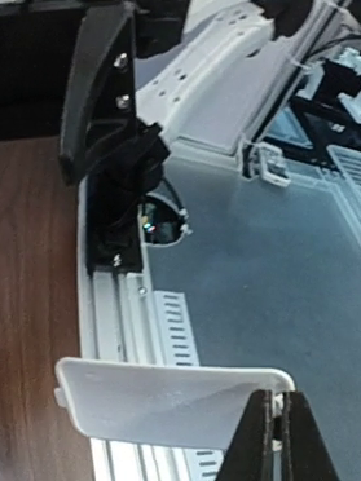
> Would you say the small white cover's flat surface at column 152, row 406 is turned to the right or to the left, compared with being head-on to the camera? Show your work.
Normal (right, down, forward): [-0.17, 0.36, -0.92]
Result: to the left
